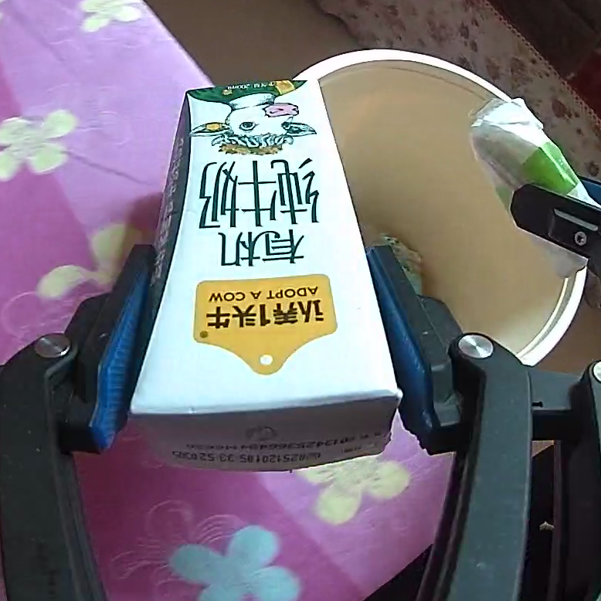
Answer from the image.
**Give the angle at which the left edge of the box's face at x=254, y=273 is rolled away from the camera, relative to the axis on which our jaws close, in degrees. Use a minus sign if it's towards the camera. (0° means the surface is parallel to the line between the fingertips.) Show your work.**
Normal (right, down, forward): (-0.02, -0.57, -0.82)
Line between the fingertips: (0.99, -0.01, 0.10)
Result: 6

